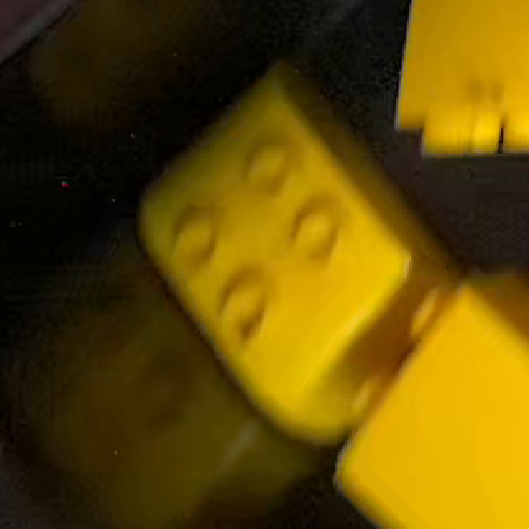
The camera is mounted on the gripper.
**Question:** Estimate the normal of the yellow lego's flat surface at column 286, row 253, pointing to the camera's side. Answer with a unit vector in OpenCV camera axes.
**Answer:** (-0.45, -0.03, -0.89)

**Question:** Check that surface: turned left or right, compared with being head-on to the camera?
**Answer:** left

